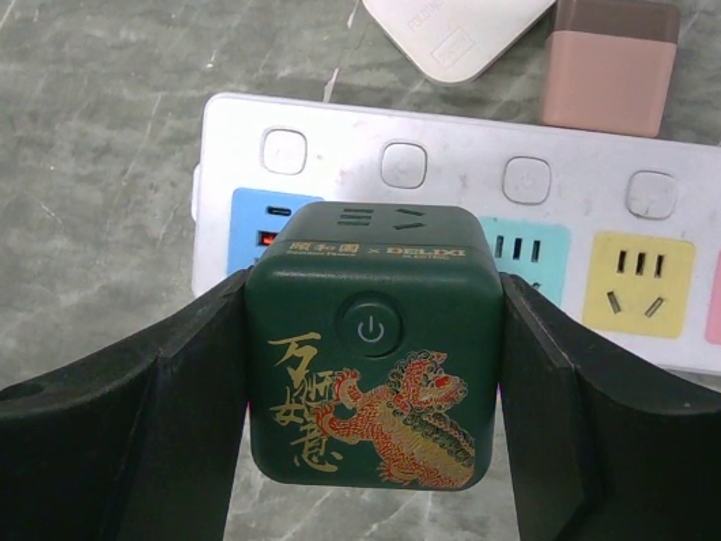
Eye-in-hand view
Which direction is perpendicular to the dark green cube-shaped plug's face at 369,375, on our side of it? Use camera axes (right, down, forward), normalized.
x=-0.13, y=0.27, z=-0.95

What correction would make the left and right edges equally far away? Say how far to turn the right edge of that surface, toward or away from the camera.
turn it 7° away from the camera

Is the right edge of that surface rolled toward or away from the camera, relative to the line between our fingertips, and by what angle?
3° toward

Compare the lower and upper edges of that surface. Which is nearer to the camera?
upper

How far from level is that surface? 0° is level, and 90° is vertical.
4°

